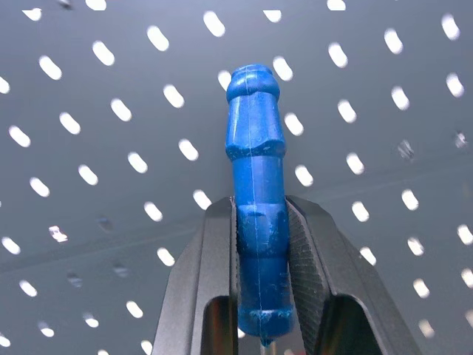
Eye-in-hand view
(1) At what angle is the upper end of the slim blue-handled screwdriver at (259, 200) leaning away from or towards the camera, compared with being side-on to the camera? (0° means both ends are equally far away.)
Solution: 5° away.
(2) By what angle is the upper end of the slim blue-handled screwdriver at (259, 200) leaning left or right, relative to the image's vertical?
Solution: 3° left.
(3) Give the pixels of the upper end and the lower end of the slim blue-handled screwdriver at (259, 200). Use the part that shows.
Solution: (253, 64) and (266, 345)
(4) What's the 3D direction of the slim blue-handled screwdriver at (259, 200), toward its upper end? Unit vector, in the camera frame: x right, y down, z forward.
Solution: [-0.03, -0.99, 0.15]
